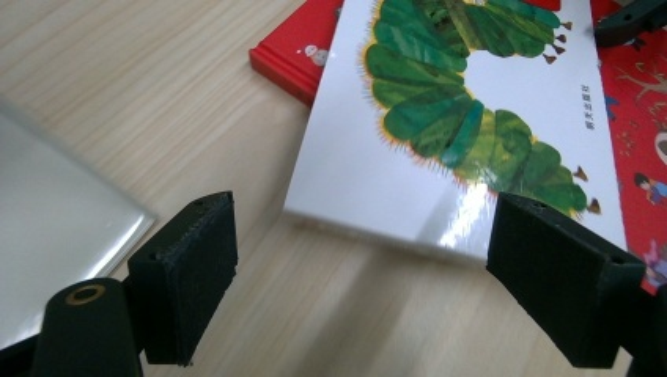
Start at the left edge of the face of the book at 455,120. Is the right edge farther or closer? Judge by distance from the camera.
farther
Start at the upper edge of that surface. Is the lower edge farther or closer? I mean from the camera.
closer
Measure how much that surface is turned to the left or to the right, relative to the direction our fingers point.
8° right
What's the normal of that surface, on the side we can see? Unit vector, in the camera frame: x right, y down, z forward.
(0.11, -0.35, -0.93)
